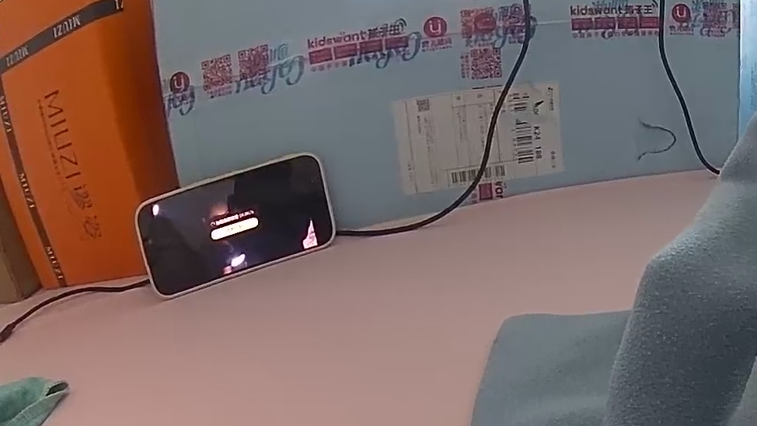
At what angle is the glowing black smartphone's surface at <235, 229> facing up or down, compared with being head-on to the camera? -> 5 deg down
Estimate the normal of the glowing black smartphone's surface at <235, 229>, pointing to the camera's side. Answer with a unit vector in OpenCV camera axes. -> [0.20, 0.07, -0.98]
